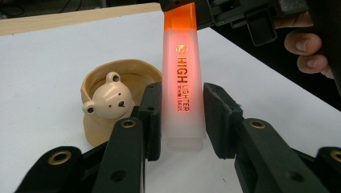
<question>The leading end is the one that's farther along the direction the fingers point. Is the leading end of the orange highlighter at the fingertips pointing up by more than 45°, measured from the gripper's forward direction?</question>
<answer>yes</answer>
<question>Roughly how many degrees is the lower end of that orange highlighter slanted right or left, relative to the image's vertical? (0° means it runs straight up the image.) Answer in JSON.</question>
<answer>{"direction": "right", "degrees": 2}</answer>
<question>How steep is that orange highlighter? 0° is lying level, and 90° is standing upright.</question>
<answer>24°</answer>
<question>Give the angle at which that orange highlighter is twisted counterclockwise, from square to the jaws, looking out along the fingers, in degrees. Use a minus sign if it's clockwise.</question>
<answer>1</answer>
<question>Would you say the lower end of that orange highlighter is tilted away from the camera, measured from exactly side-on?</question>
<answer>no</answer>
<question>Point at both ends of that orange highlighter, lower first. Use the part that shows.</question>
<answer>[183, 150] and [179, 3]</answer>
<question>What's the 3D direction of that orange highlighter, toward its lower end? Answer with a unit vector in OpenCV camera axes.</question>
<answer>(0.01, 0.96, -0.28)</answer>
